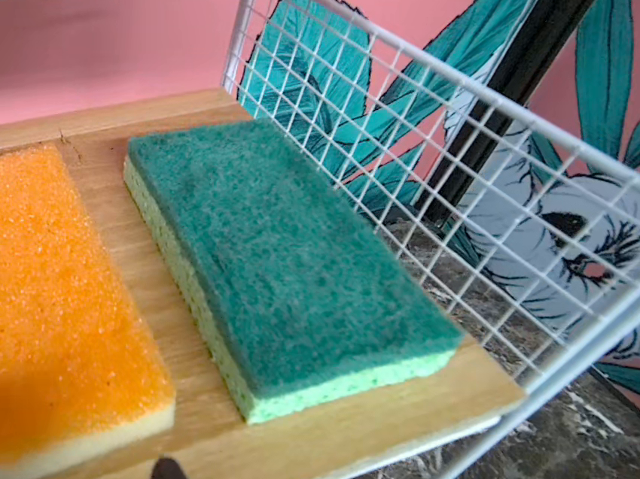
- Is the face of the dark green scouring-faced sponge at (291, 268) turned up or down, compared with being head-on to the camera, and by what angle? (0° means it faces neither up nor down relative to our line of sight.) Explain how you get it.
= Normal (right, down, forward): [0.29, -0.71, -0.65]
Result: Up by 44°
